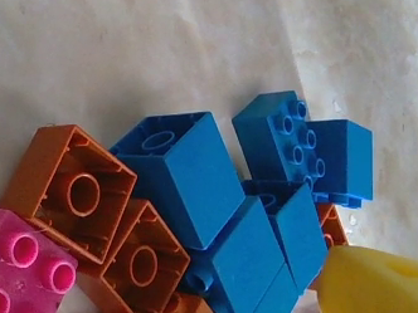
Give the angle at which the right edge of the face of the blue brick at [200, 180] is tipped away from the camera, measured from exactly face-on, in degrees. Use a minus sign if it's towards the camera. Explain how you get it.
Normal (right, down, forward): (0.80, -0.02, -0.60)
Result: 52

